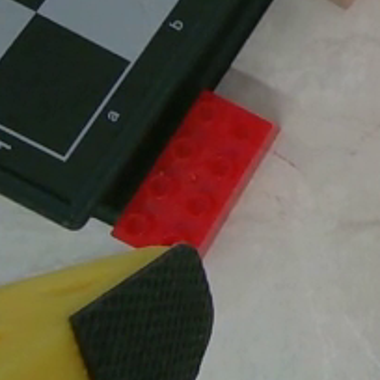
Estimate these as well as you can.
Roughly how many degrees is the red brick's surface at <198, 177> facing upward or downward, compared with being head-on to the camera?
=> 2° downward
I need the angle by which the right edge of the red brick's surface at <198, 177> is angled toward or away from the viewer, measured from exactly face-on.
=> 11° toward the viewer
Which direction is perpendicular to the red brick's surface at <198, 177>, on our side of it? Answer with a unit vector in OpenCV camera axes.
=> [-0.20, 0.04, -0.98]
